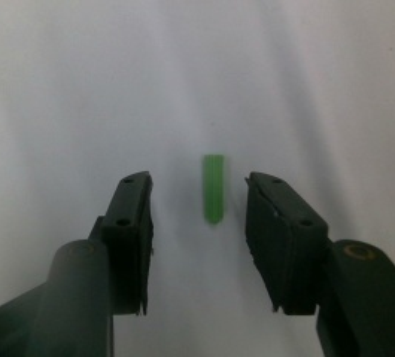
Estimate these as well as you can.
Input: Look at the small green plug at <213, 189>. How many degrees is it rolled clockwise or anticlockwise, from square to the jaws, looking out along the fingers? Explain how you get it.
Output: Ends: upper <213, 155>; lower <214, 223>
Axis, lower to upper (right, down, forward): [-0.02, -1.00, -0.06]
Fingers: [-0.08, -0.31, 0.95]
Result: 2 degrees anticlockwise
